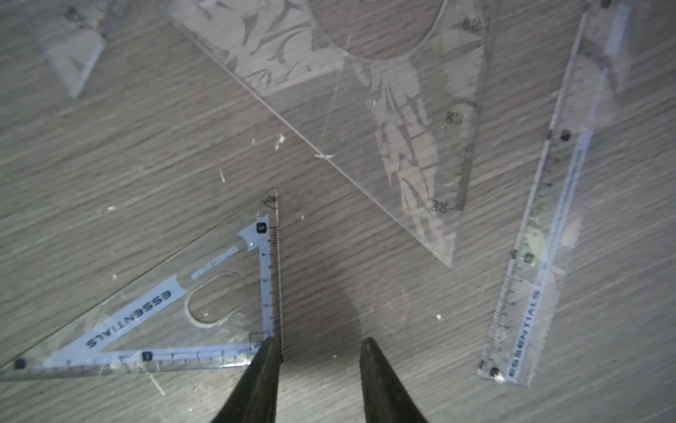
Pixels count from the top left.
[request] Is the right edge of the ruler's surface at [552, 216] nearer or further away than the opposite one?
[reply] further away
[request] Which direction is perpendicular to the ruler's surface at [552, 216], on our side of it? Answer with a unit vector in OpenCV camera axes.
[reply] [0.09, 0.09, -0.99]
